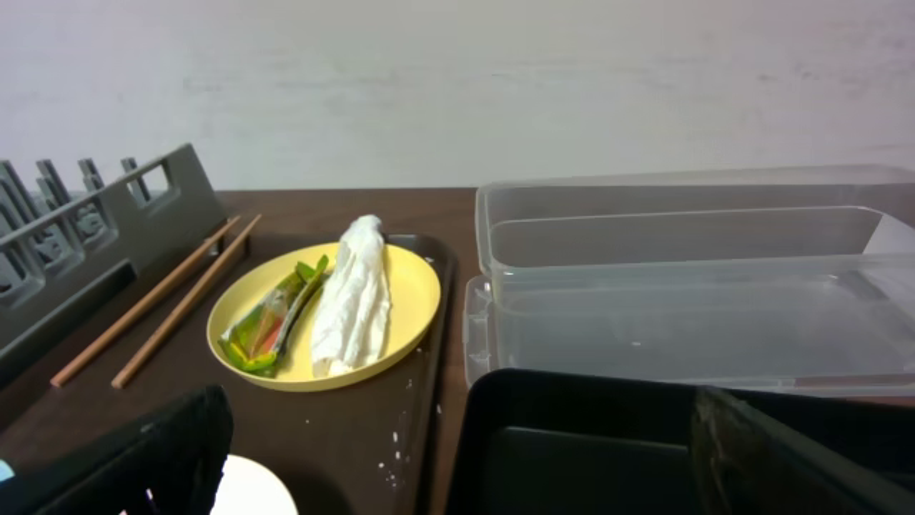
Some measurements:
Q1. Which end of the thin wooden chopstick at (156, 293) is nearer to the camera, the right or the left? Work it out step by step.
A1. Ends: right (238, 217); left (55, 386)
Axis, left to right (right, down, forward): (0.15, -0.56, 0.82)
Result: Left.

